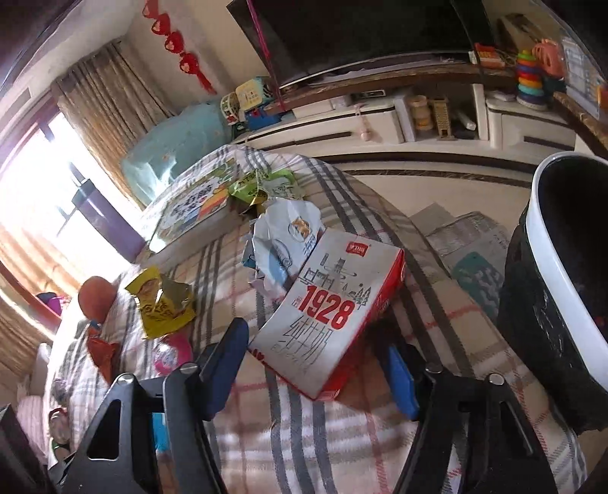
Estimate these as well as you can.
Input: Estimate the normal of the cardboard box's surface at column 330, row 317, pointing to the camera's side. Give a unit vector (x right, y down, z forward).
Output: (-0.39, -0.55, -0.74)
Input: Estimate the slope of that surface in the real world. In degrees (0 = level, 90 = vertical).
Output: 5 degrees
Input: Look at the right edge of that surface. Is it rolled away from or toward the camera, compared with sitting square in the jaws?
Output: Toward the camera
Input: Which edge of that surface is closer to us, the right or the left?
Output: The right edge
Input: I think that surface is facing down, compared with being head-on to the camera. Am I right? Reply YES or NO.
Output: NO
